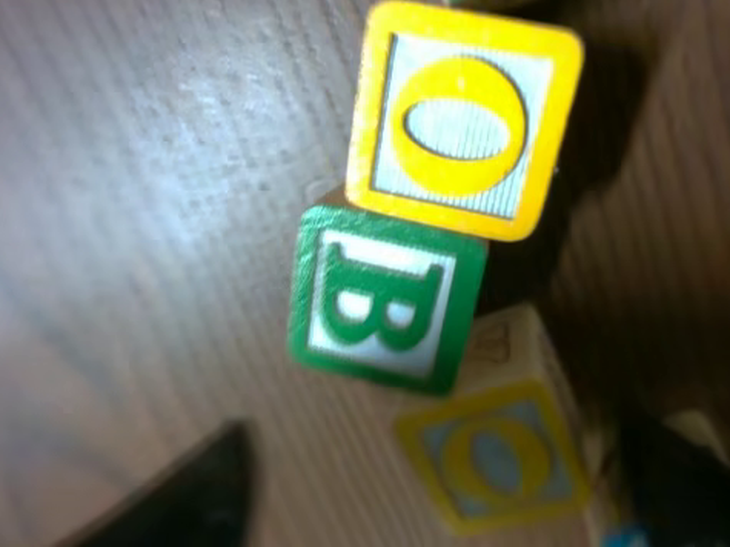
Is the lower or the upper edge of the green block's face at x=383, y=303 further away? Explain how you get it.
Normal (right, down, forward): x=-0.34, y=0.33, z=-0.88
Result: Lower

